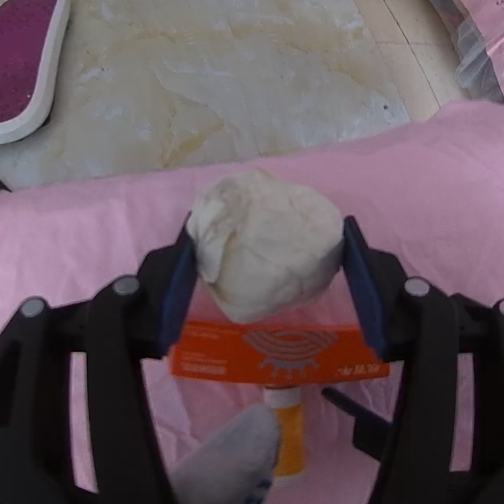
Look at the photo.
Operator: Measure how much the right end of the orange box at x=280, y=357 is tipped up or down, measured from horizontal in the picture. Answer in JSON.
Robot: {"direction": "down", "degrees": 2}
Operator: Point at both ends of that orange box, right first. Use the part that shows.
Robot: x=389, y=353 and x=171, y=345
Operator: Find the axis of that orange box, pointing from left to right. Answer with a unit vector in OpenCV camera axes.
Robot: [1.00, 0.09, 0.02]
